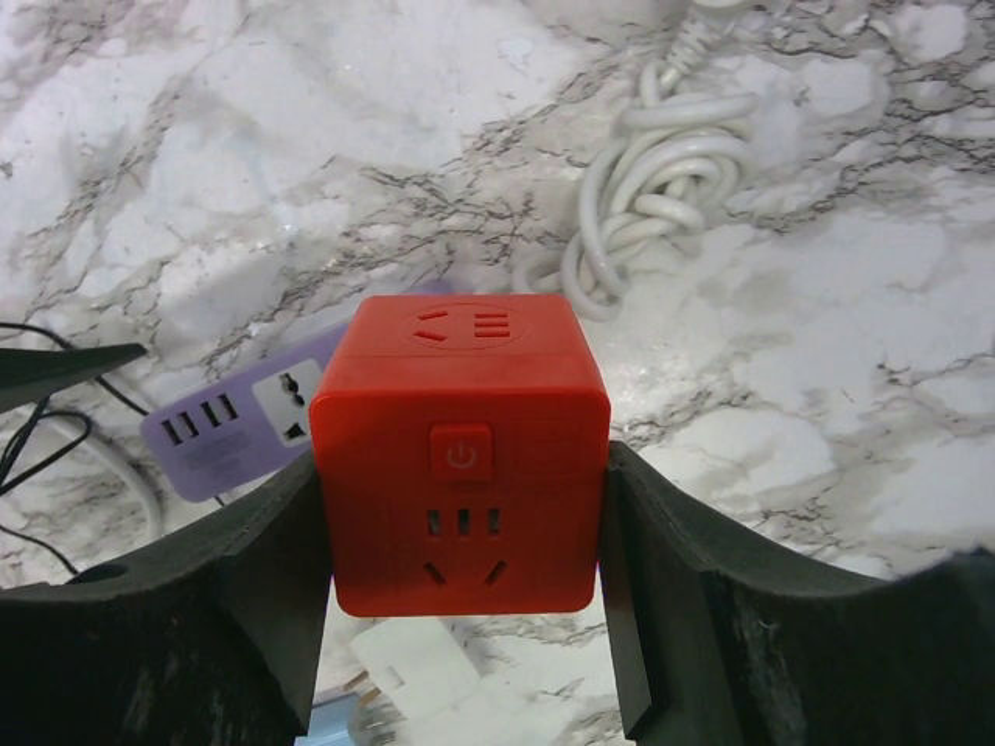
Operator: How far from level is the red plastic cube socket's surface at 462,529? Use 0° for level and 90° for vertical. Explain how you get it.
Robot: Normal (right, down, forward): x=0.05, y=0.39, z=-0.92
Up: x=-0.04, y=0.26, z=-0.97
Result: 9°.
